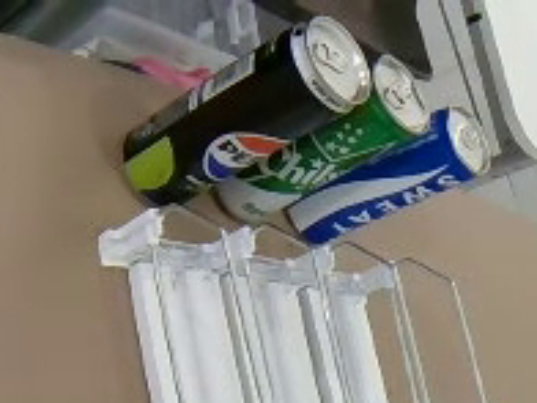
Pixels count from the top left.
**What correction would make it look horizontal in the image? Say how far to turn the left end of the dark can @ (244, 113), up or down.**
turn it up by 31 deg

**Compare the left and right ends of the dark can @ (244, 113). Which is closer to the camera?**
the right end

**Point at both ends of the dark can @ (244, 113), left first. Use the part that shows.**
(132, 184) and (360, 48)

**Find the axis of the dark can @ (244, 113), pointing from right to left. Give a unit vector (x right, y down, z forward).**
[-0.75, 0.40, 0.52]

